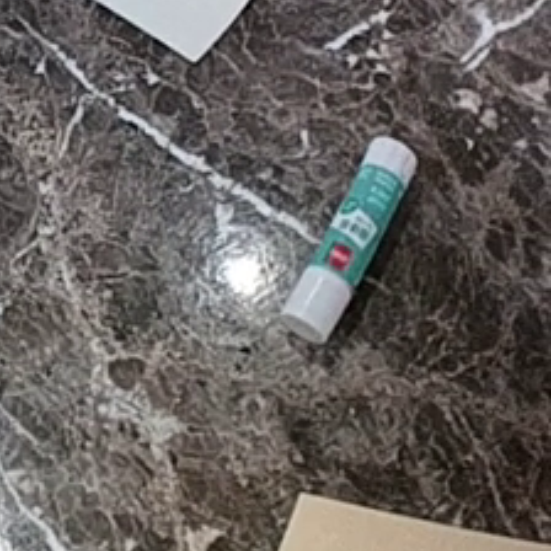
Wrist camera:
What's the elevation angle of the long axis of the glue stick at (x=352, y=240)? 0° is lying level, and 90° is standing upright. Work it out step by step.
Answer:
Ends: lower (x=297, y=334); upper (x=401, y=143)
Axis, upper to lower (right, down, forward): x=-0.51, y=0.81, z=-0.29
Up: x=-0.12, y=-0.40, z=-0.91
Result: 0 deg
